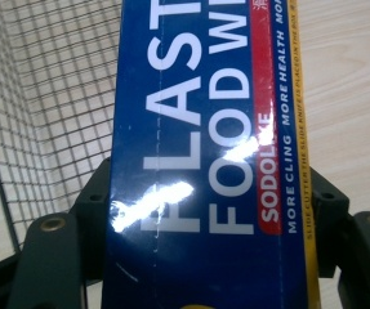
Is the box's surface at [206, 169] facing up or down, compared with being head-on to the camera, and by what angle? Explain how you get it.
Normal (right, down, forward): (-0.06, -0.18, -0.98)
Result: 7 deg up

